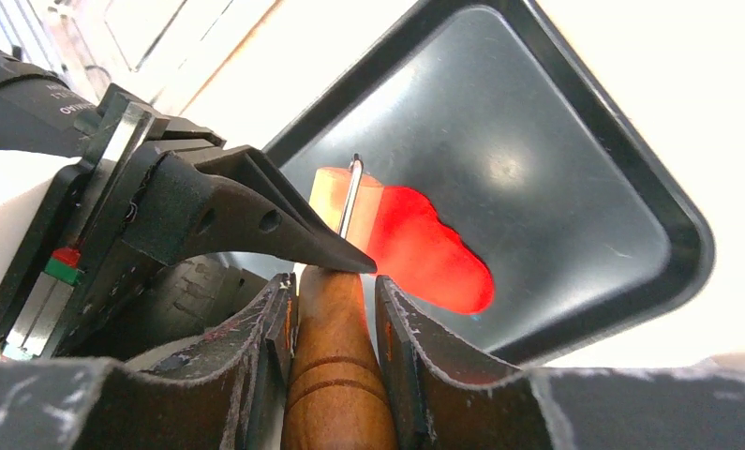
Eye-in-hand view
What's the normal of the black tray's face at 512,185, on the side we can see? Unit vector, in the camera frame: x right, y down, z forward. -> x=-0.41, y=0.08, z=-0.91
